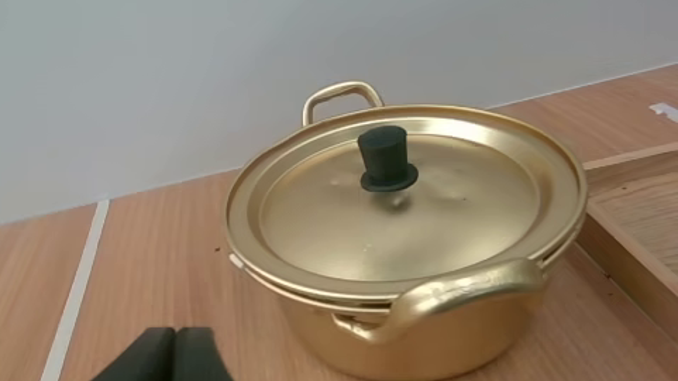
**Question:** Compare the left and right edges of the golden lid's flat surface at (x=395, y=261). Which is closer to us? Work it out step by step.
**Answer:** Normal (right, down, forward): [-0.16, -0.84, -0.52]
Result: Right.

